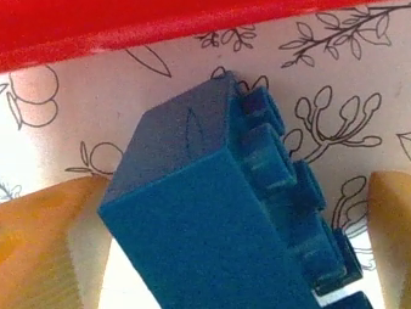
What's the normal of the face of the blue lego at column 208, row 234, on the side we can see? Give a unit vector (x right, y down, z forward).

x=-0.06, y=0.44, z=-0.90

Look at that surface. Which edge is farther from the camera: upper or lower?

the lower edge

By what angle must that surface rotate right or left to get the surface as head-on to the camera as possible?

turn it 3° right

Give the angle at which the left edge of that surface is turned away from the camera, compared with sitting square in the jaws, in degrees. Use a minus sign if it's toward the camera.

0

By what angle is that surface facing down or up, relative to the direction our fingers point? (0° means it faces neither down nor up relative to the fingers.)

15° up

